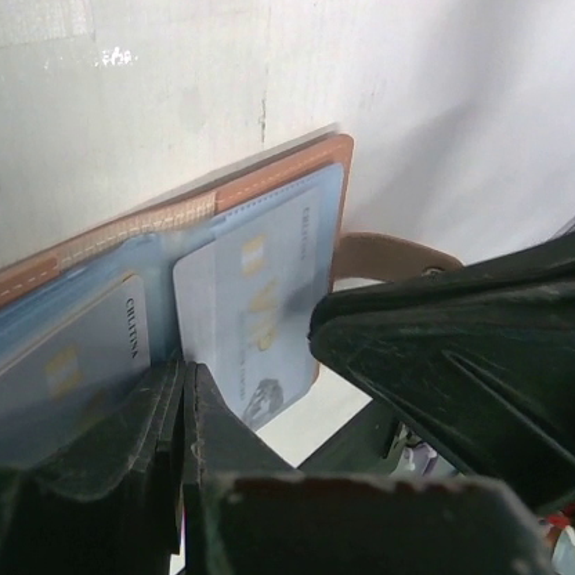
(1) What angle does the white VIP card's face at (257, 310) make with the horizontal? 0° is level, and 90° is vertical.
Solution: 3 deg
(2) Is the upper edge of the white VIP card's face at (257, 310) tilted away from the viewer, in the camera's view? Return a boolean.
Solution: false
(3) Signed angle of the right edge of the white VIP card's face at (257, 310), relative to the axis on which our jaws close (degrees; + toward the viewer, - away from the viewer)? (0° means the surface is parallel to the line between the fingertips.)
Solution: -45
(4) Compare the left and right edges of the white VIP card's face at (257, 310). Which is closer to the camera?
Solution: the left edge
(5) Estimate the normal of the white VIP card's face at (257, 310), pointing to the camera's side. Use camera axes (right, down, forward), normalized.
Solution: [0.78, 0.37, -0.50]
